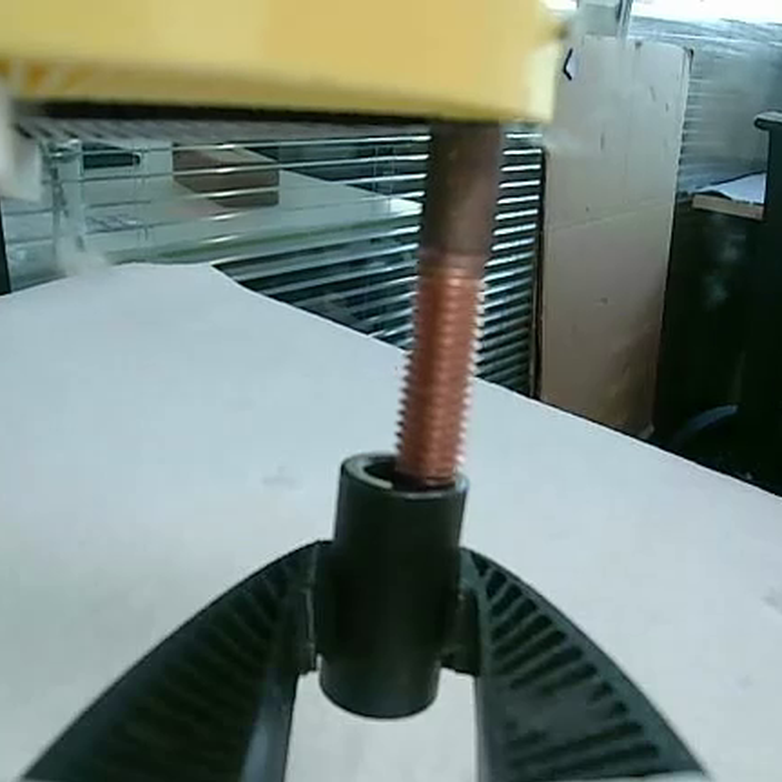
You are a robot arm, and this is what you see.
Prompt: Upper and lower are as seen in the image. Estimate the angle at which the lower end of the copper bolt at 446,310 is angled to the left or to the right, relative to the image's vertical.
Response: Left by 7°.

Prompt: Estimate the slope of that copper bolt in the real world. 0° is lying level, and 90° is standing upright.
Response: 71°.

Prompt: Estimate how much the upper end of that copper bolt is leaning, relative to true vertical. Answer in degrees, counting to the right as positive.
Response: 0

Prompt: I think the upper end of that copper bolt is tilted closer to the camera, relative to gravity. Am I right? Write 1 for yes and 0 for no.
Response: 0

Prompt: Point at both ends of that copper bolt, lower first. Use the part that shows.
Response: 425,485 and 469,121

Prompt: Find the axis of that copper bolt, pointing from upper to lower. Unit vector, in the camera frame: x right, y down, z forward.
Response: [-0.11, 0.99, 0.06]

